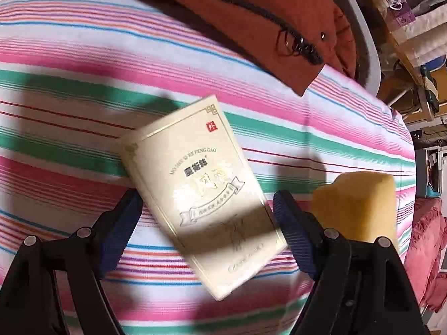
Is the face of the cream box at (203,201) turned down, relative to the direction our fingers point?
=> No
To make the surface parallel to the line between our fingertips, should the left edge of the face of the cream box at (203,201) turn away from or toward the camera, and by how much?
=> Turn it away from the camera by 19°
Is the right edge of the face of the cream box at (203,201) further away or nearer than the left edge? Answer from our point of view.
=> Further away
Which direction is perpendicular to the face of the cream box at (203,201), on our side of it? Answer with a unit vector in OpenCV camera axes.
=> (0.41, 0.02, -0.91)
